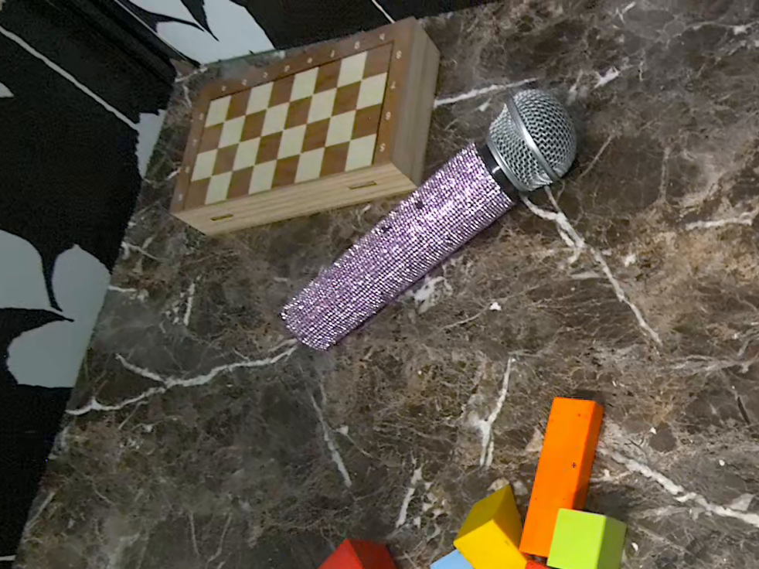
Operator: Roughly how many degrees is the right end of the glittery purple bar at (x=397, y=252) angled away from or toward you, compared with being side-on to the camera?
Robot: 23 degrees toward
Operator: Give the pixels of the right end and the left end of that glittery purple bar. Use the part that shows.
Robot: (x=492, y=171) and (x=297, y=338)
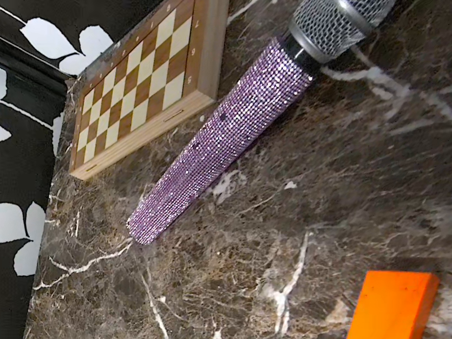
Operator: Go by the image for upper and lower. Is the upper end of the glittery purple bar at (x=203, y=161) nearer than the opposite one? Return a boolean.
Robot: true
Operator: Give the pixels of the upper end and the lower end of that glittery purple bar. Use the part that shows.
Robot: (x=294, y=58) and (x=134, y=238)
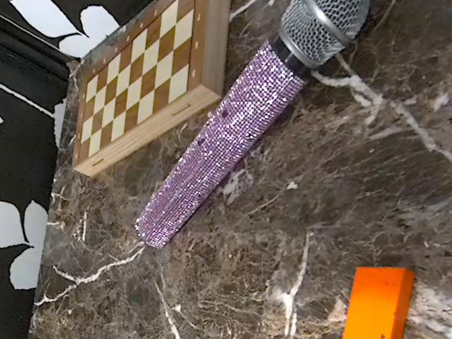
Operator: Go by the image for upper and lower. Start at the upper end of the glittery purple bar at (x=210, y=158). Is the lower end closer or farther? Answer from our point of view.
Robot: farther
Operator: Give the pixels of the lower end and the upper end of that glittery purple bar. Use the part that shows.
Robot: (x=144, y=240) and (x=287, y=61)
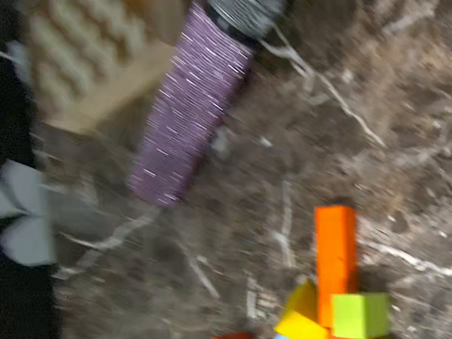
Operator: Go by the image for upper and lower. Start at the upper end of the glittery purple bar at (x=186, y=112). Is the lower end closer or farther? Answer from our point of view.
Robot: farther
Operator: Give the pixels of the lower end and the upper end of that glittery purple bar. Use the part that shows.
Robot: (x=147, y=200) and (x=227, y=22)
